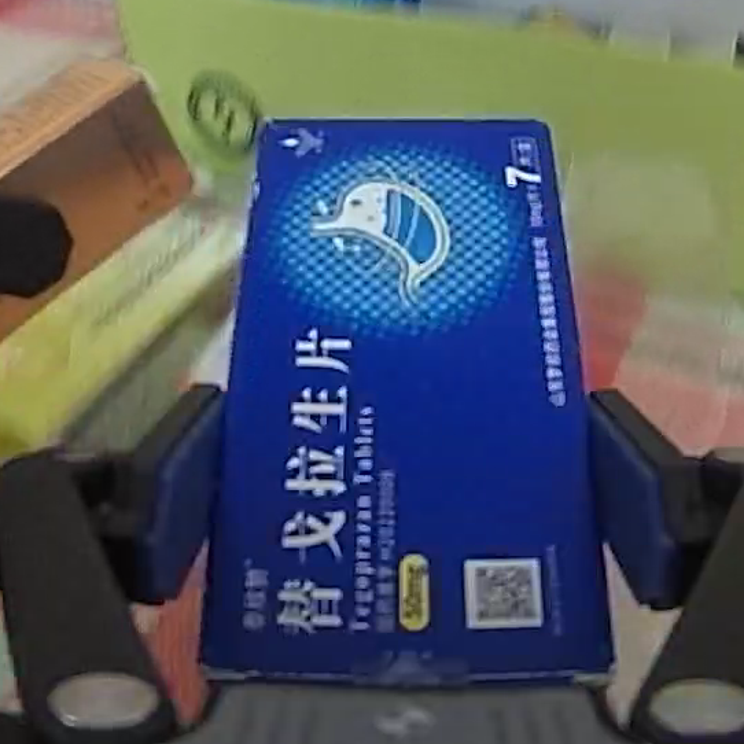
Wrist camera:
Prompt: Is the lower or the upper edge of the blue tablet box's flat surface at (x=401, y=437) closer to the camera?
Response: lower

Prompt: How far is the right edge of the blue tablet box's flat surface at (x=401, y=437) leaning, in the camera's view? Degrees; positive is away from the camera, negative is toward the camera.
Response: -2

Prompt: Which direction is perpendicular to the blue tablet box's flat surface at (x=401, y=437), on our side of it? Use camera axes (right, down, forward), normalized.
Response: (-0.05, -0.55, -0.83)

